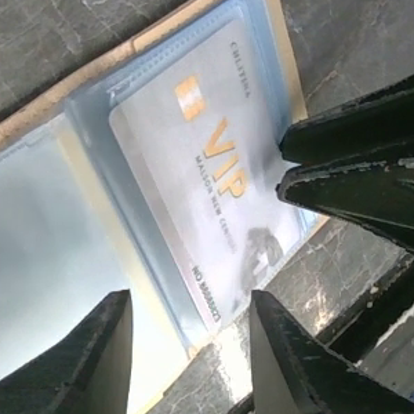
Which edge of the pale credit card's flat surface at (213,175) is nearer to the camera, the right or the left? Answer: left
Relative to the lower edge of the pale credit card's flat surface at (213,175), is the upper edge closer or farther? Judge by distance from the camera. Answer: closer
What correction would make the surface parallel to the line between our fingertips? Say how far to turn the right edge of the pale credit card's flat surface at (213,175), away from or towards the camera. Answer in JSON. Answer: {"turn": "towards", "degrees": 39}
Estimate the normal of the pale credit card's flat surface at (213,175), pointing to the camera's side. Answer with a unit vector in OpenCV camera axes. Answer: x=0.64, y=0.22, z=-0.73
